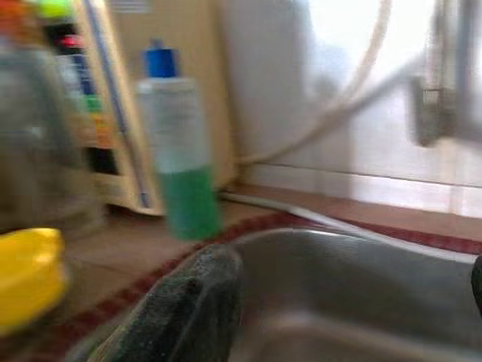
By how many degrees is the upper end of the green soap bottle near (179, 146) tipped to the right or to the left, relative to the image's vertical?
To the left by 11 degrees
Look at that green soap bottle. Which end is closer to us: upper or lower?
The upper end
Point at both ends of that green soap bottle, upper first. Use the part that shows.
(158, 40) and (197, 239)
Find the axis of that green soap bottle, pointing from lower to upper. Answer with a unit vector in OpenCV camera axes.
(-0.12, -0.96, -0.26)
